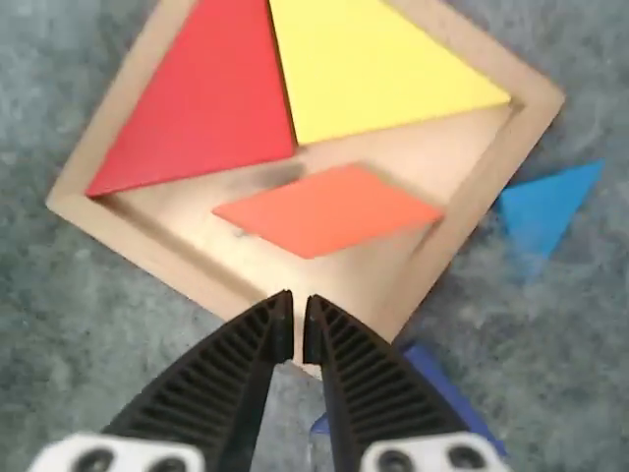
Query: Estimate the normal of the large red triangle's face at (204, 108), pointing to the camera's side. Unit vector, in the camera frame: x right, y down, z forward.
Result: [-0.02, 0.15, -0.99]
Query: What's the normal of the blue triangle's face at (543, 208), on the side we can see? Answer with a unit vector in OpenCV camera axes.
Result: [-0.09, 0.11, -0.99]
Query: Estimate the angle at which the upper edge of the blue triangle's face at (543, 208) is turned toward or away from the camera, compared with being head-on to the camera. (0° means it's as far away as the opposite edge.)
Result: 4° toward
